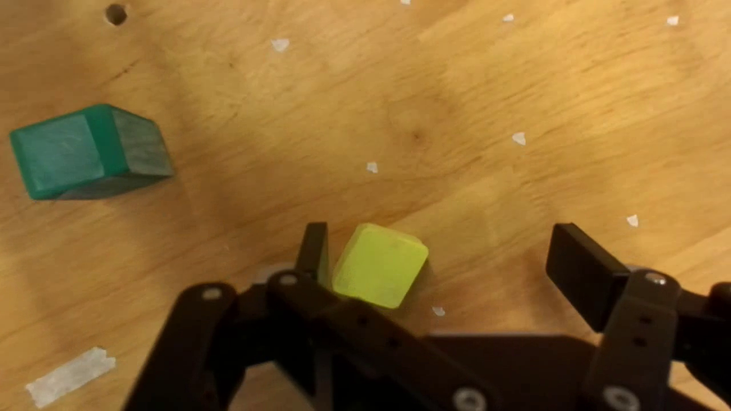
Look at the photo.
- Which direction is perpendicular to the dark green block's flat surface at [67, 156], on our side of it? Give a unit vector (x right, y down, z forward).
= x=0.05, y=0.02, z=-1.00
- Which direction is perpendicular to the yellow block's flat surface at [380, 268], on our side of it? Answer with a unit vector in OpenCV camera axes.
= x=0.06, y=0.03, z=-1.00
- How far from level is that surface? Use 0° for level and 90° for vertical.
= 2°
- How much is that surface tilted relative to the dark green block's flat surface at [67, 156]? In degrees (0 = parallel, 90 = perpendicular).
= 1°
